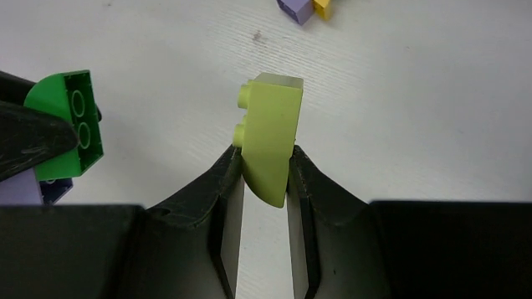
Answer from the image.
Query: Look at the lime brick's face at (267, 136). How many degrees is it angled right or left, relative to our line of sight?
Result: Left by 6°
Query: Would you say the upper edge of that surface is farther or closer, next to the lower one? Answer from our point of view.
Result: Closer
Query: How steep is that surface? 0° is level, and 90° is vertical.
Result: 25°
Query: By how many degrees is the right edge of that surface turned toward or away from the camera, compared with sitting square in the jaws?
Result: Toward the camera by 6°
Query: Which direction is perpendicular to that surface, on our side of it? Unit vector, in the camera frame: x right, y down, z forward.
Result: x=-0.11, y=0.37, z=-0.92
